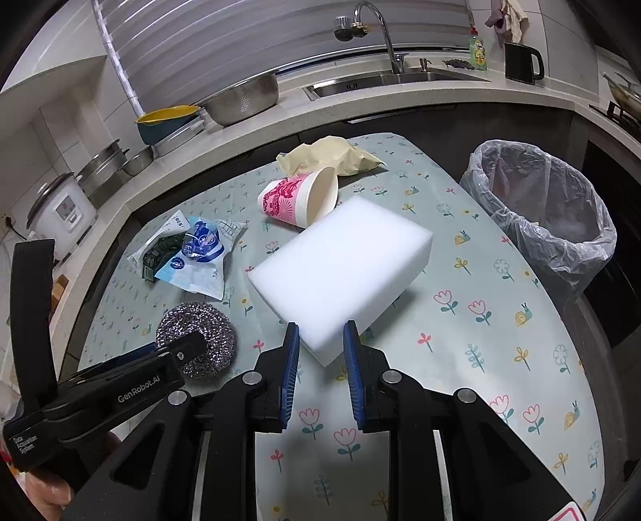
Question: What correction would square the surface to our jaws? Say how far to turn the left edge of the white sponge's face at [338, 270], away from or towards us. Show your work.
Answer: Normal (right, down, forward): x=-0.22, y=-0.62, z=-0.75
Line between the fingertips: x=1.00, y=0.00, z=0.00
Result: Turn it towards us by 13°.

